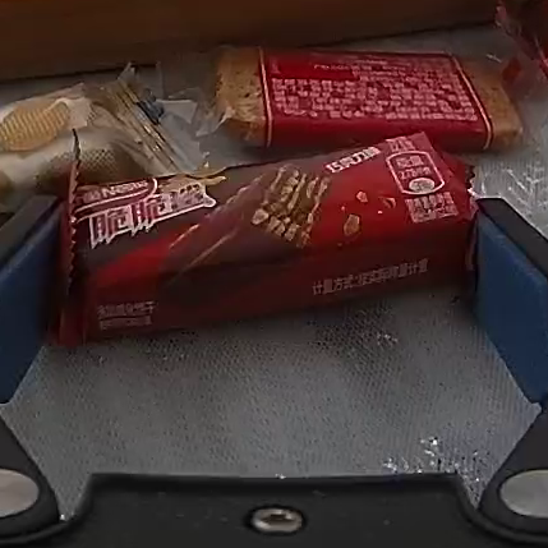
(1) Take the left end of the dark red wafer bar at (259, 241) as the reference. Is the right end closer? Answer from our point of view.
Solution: No.
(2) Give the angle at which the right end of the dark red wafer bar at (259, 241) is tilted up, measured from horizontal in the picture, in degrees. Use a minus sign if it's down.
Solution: 9
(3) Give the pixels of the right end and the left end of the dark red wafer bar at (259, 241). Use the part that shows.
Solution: (474, 204) and (43, 269)
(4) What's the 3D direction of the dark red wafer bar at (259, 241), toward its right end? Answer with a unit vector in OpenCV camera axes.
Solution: x=0.98, y=-0.16, z=0.14
